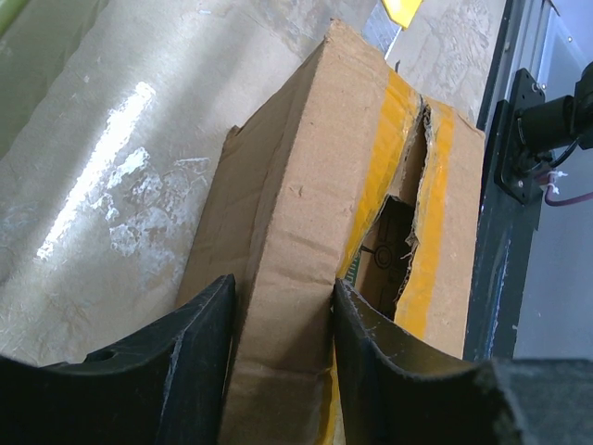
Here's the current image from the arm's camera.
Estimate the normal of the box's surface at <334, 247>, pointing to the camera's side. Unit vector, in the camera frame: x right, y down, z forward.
(0.48, -0.14, -0.87)
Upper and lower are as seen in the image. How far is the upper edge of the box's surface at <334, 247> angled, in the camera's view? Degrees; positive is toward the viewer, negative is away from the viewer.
-6
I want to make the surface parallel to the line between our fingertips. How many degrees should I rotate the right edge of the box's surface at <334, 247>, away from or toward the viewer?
Turn it 29 degrees toward the viewer
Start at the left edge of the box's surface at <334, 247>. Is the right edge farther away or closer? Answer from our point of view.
Farther away
